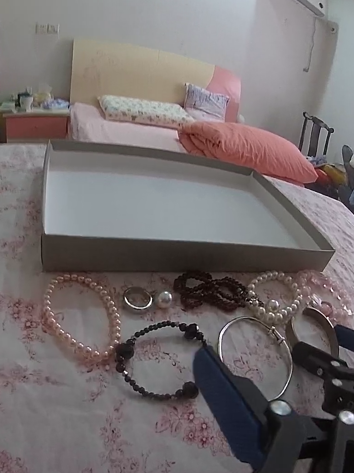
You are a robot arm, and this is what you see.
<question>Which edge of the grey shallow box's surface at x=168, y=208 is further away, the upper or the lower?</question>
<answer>upper</answer>
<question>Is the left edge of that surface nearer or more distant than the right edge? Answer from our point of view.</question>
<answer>nearer</answer>
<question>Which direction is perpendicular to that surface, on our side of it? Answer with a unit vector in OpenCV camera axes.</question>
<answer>x=0.30, y=-0.78, z=-0.56</answer>
